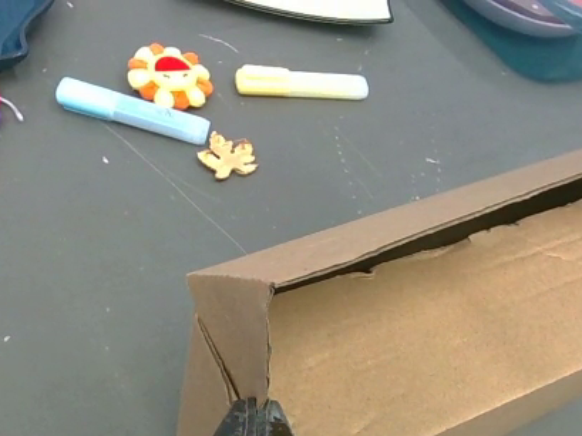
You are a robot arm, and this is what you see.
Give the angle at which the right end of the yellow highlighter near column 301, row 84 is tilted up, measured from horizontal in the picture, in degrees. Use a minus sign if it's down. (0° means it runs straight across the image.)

-4

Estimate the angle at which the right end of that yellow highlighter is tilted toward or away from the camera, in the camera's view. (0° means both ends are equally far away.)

20° away

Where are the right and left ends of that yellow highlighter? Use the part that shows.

column 368, row 89 and column 235, row 79

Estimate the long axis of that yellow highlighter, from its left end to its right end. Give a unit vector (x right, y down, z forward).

[0.95, 0.01, 0.33]

